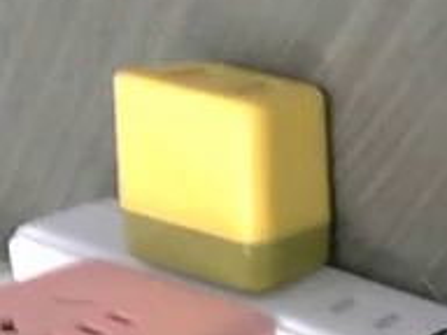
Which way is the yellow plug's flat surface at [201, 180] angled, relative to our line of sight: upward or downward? downward
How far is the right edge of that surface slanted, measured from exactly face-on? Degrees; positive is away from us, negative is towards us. -47
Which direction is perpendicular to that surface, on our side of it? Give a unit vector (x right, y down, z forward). (-0.71, 0.16, -0.69)
